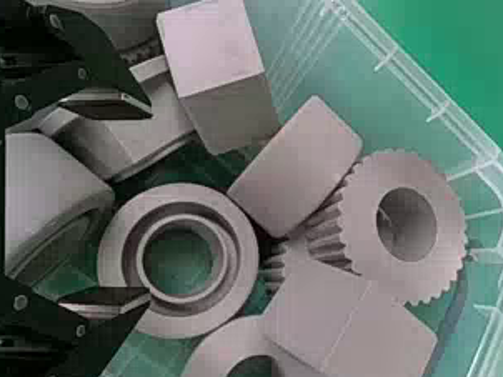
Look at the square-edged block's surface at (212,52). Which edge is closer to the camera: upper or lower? Lower.
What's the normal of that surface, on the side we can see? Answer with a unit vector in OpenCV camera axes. x=-0.12, y=-0.14, z=-0.98
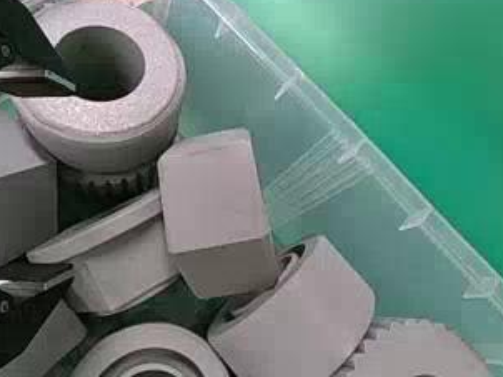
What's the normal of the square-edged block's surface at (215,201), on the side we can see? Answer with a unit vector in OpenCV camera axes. x=-0.06, y=-0.25, z=-0.97
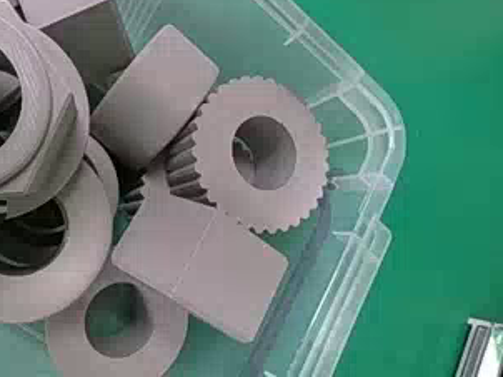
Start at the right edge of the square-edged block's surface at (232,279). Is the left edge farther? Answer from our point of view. No.
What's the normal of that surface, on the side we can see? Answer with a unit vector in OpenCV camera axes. x=0.57, y=-0.14, z=-0.81
